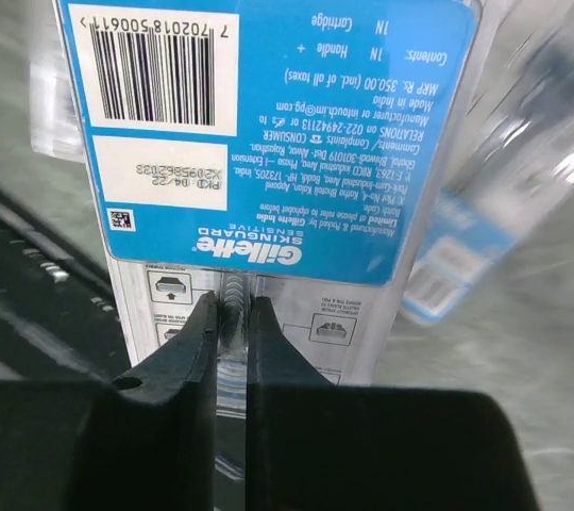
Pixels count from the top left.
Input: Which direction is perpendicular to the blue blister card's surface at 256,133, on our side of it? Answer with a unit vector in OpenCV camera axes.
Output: x=-0.01, y=0.60, z=-0.80
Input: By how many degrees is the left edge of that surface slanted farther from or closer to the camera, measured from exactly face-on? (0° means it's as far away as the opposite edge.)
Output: 4° farther
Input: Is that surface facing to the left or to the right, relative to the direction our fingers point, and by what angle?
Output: 4° left
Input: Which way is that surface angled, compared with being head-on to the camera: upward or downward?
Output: down
